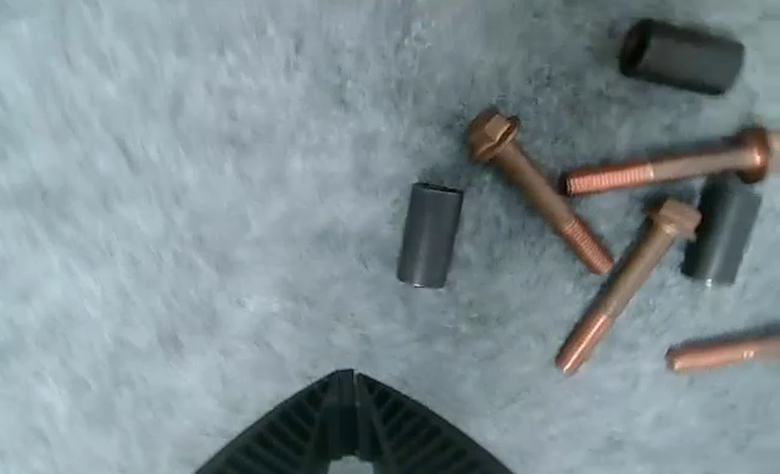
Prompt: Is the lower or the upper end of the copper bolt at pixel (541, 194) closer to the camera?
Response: The upper end

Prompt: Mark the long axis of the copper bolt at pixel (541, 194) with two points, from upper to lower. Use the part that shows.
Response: (476, 117) and (607, 271)

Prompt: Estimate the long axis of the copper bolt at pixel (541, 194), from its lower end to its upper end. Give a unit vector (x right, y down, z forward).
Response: [-0.69, -0.66, -0.30]

